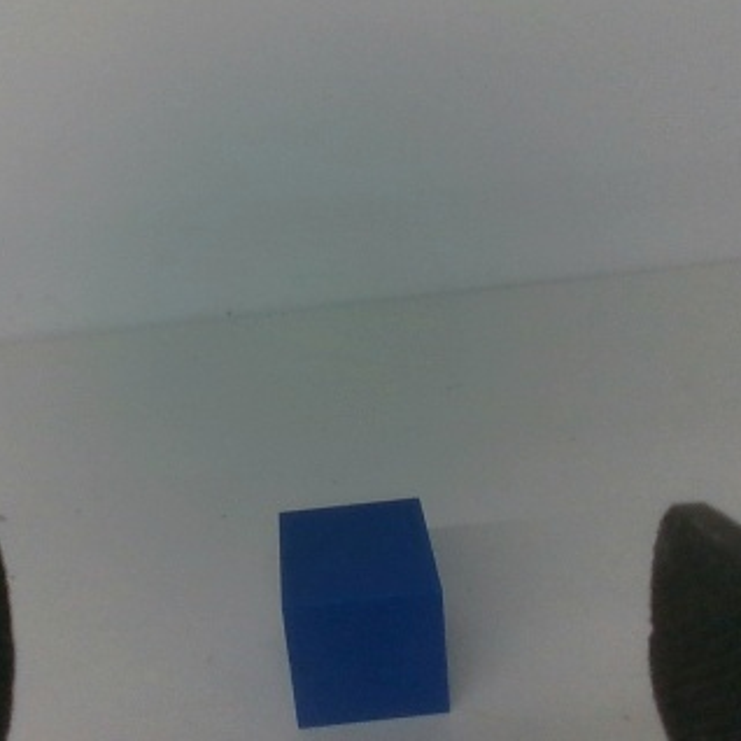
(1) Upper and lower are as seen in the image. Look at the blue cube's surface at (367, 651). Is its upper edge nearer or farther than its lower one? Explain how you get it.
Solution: Normal (right, down, forward): [0.09, 0.56, -0.83]
Result: Nearer
